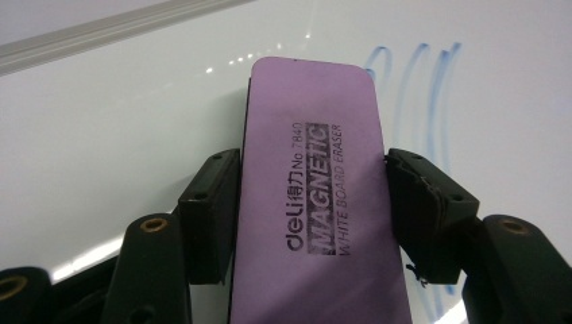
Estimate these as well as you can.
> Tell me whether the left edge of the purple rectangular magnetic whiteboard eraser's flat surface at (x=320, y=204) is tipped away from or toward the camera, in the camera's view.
Toward.
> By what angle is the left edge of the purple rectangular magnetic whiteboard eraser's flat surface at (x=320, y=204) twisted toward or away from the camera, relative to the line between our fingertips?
7 degrees toward.
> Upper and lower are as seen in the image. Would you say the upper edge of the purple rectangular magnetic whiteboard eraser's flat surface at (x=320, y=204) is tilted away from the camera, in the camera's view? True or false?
True.
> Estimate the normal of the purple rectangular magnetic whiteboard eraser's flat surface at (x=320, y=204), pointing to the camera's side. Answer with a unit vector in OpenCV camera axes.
[0.12, -0.43, -0.90]
